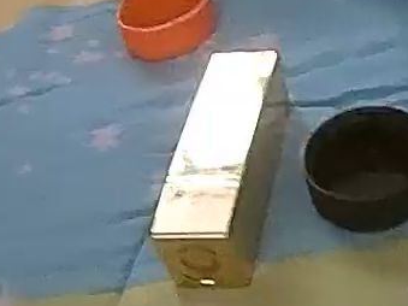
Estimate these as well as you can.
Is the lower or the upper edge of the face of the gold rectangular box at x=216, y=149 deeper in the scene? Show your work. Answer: Normal (right, down, forward): (-0.26, -0.70, -0.66)
Result: Upper
